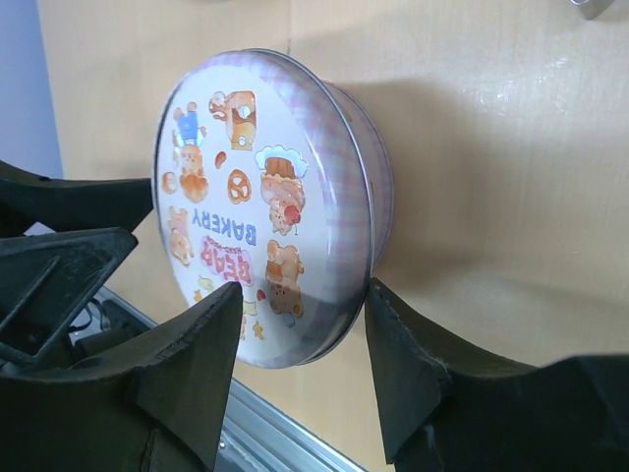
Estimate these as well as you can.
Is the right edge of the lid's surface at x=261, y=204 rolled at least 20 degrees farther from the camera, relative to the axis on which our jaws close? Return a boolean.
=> false
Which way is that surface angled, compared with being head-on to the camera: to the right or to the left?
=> to the left
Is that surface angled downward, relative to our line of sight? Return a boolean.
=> true
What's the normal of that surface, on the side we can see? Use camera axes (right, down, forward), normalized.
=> x=-0.65, y=0.18, z=-0.74
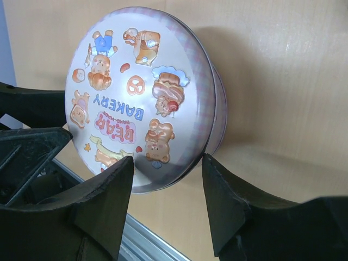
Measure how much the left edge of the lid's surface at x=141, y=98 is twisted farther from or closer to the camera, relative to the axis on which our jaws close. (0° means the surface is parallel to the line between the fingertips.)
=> 31 degrees farther from the camera
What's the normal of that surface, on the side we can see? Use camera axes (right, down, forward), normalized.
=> x=-0.52, y=0.09, z=-0.85
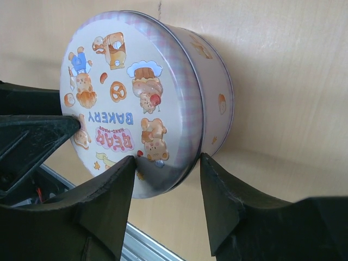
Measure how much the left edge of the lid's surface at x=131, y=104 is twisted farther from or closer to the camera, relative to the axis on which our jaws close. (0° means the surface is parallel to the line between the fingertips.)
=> 31 degrees farther from the camera
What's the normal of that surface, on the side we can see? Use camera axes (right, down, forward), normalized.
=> x=-0.52, y=0.24, z=-0.82
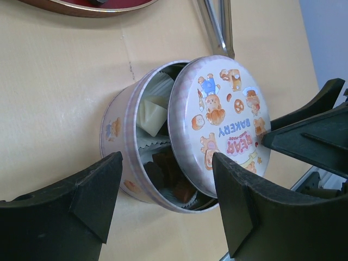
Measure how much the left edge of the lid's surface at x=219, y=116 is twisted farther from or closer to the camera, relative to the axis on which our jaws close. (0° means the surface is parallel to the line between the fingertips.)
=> 37 degrees closer to the camera
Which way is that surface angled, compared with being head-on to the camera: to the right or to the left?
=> to the right
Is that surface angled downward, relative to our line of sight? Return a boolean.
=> false
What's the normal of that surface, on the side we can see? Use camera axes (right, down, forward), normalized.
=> x=0.59, y=-0.15, z=-0.80
